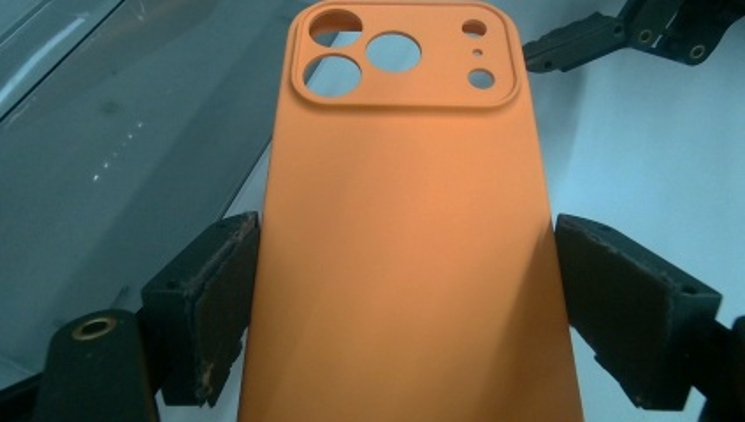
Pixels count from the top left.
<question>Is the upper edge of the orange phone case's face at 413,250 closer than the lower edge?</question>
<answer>No.</answer>
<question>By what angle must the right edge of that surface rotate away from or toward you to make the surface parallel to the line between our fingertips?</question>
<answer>0 degrees.</answer>
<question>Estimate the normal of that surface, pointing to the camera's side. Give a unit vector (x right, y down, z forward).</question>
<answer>(0.00, -0.34, -0.94)</answer>
